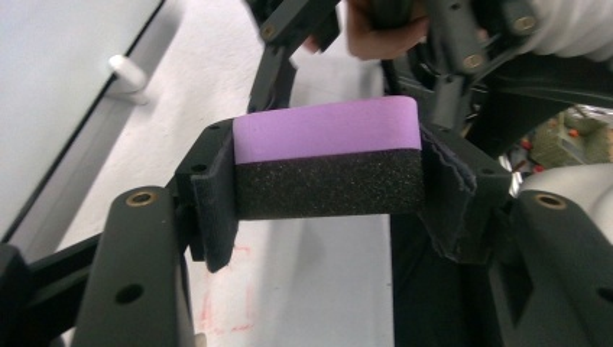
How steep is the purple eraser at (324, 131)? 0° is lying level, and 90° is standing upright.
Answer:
23°
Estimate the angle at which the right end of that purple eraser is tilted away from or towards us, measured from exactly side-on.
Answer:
Towards by 3°
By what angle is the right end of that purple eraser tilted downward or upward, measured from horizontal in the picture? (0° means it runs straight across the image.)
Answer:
Up by 7°
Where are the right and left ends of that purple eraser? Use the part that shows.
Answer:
(418, 120) and (233, 142)
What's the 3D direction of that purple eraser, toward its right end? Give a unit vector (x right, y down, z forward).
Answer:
(0.99, -0.10, -0.11)
